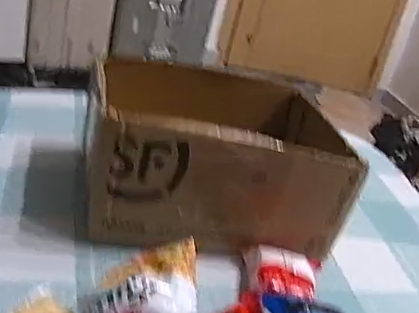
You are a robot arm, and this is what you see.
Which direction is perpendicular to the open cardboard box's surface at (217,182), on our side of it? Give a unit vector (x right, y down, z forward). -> [0.16, 0.47, -0.87]
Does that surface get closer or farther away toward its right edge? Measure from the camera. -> Farther away
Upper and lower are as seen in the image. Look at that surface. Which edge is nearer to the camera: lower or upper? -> The upper edge
